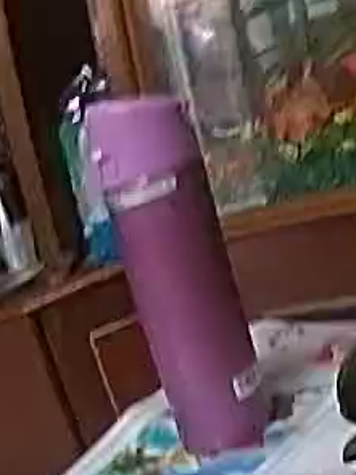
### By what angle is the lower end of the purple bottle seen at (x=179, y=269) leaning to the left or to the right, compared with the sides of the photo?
16° to the right

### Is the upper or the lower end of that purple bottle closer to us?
The upper end

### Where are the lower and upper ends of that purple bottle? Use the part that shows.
(x=237, y=452) and (x=133, y=85)

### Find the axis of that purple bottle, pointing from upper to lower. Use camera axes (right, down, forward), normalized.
[0.30, 0.94, 0.14]

